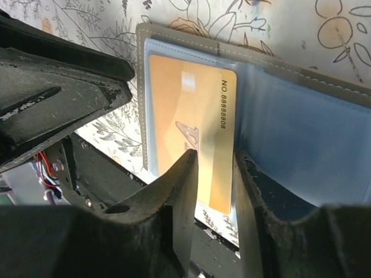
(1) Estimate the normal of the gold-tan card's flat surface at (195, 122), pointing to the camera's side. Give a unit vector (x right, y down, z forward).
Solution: [-0.67, 0.38, -0.64]
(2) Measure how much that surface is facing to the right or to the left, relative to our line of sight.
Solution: Left by 44 degrees.
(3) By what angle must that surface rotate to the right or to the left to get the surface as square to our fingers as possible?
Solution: Turn it right by 39 degrees.
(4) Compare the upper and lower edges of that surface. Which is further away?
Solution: Lower.
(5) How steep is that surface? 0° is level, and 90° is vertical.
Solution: 2 degrees.
